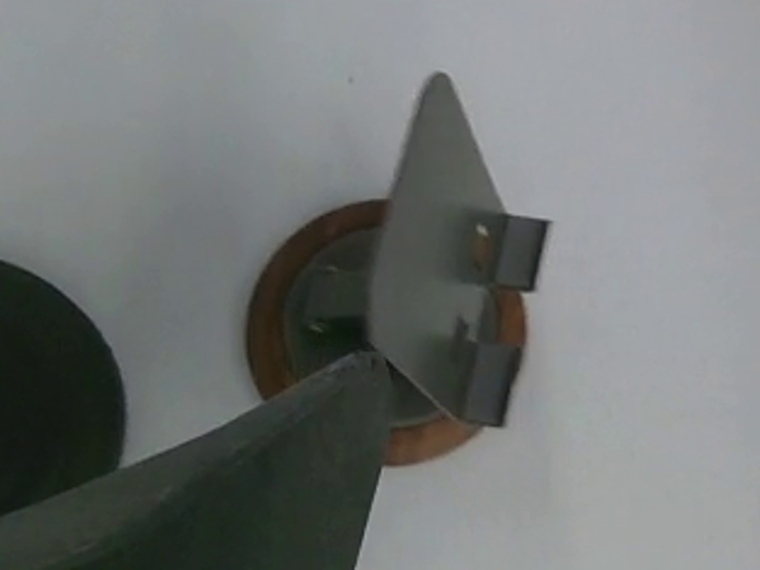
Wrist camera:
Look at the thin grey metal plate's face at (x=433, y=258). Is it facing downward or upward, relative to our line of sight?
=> Down
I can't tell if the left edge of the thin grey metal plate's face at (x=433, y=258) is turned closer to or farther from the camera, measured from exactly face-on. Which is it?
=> Closer
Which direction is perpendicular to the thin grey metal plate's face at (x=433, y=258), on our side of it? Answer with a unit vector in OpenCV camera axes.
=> [0.93, 0.15, -0.33]
